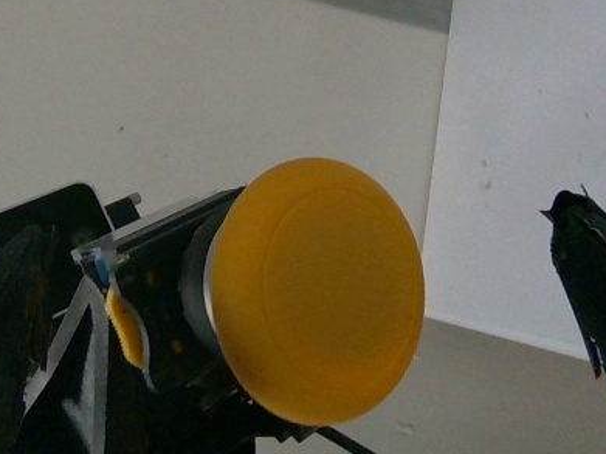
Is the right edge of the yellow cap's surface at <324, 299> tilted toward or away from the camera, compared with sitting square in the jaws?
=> Away from the camera
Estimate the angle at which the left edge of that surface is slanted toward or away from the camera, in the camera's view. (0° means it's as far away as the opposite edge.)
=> Toward the camera by 22°
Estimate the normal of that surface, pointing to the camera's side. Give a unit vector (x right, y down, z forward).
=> [0.35, -0.10, -0.93]
